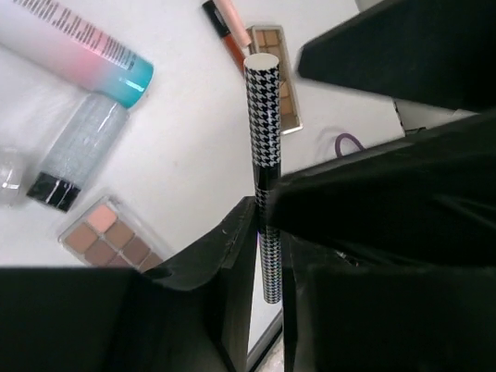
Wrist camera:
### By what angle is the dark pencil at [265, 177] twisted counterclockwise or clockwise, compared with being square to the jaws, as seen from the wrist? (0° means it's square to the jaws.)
0°

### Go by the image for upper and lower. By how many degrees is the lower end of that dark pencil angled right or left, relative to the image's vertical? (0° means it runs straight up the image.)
2° right

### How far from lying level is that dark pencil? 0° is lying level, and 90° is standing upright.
30°

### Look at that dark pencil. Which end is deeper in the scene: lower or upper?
the lower end

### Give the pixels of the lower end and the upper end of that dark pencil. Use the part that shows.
[269, 303] and [262, 53]

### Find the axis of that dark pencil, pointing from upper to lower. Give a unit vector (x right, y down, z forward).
[0.06, 0.71, 0.70]

